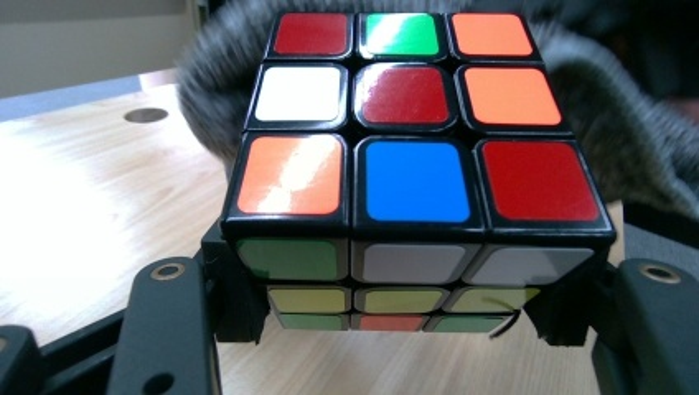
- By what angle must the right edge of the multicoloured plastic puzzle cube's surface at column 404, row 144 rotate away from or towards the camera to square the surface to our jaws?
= Turn it 1° away from the camera
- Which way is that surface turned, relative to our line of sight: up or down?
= Up
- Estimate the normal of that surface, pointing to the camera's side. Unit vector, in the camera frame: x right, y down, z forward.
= (-0.01, -0.48, -0.88)
